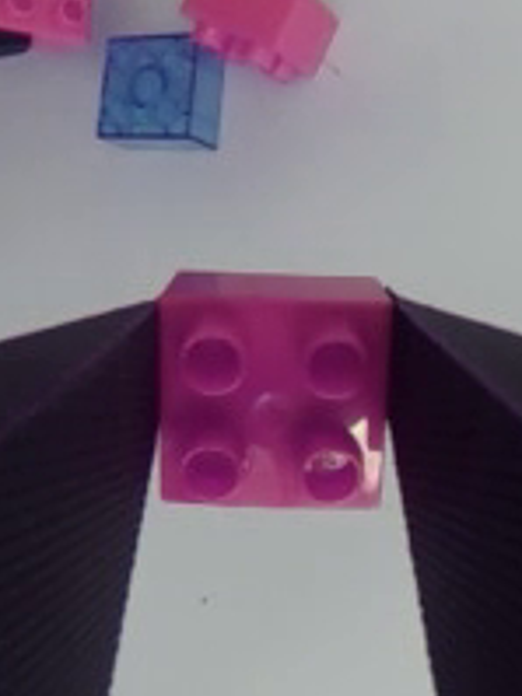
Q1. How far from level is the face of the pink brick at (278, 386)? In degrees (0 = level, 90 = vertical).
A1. 19°

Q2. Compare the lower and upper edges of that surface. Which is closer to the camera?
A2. upper

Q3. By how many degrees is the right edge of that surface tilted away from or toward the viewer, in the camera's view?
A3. toward by 3°

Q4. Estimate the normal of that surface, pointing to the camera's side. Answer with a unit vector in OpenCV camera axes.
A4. (-0.07, 0.19, -0.98)

